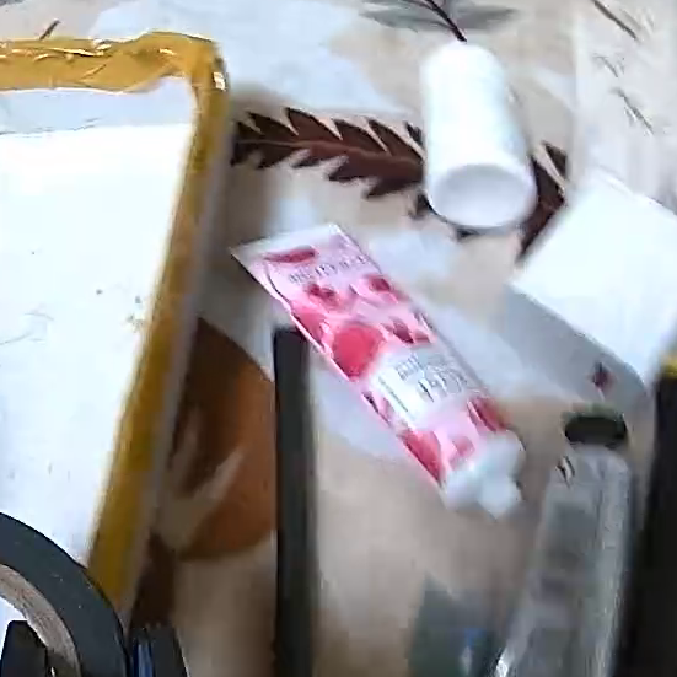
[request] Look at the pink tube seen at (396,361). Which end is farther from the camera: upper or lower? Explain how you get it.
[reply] Ends: upper (270,224); lower (512,505)
Axis, lower to upper (right, down, forward): [-0.54, -0.62, 0.57]
Result: Upper.
